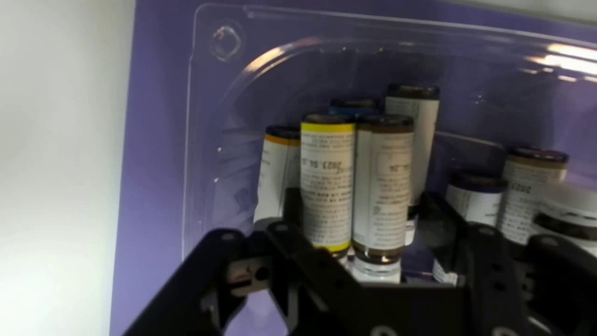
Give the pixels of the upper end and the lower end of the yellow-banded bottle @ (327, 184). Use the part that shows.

(328, 113) and (326, 257)

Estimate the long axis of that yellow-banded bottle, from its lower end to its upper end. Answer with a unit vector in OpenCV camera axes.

(-0.01, -0.98, -0.18)

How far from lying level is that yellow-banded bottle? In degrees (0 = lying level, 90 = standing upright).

1°.

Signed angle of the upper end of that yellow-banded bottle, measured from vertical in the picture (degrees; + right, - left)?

1

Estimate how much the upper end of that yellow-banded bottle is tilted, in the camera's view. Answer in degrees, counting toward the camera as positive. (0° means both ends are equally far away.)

14

